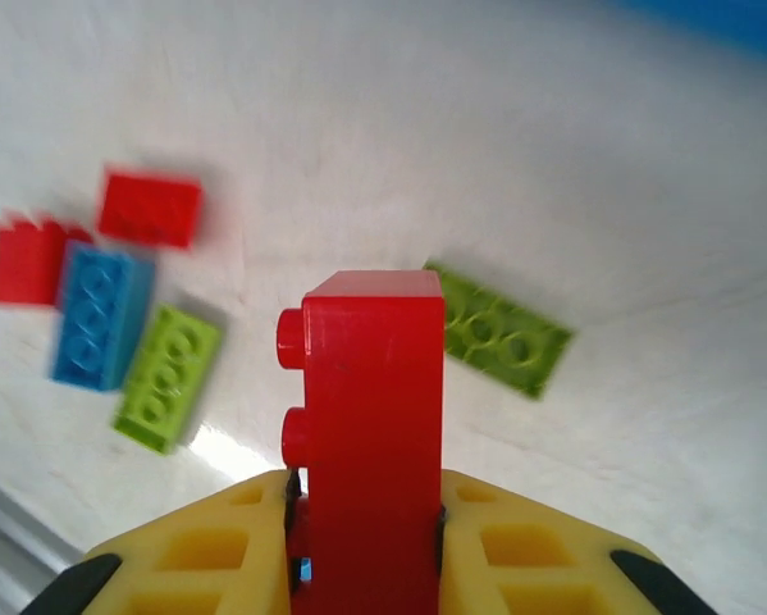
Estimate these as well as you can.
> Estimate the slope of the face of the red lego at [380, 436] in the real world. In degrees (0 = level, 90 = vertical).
11°
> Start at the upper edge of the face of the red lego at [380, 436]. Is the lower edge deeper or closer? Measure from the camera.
deeper
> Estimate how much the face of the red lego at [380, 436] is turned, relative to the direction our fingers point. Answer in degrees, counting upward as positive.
19
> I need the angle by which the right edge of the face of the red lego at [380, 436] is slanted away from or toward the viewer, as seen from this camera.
5° toward the viewer
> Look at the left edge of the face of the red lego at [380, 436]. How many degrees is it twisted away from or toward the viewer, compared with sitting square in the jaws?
7° away from the viewer
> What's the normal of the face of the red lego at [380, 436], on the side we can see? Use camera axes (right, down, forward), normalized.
(-0.08, 0.12, -0.99)
